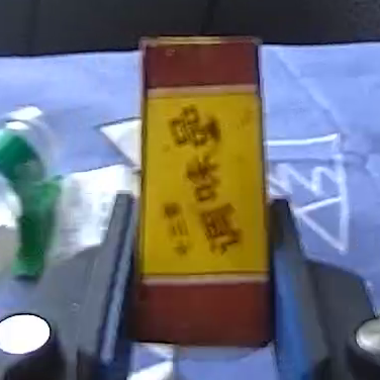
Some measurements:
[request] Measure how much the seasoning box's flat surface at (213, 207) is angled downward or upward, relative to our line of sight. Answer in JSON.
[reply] {"direction": "up", "degrees": 9}
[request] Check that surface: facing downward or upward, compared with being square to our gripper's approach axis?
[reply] up
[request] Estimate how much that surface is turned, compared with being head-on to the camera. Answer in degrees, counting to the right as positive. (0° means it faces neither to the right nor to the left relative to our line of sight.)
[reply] -3
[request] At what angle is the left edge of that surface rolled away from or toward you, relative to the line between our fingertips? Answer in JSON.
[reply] {"direction": "away", "degrees": 5}
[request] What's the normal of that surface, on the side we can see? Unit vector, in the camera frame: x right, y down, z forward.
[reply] x=-0.08, y=-0.19, z=-0.98
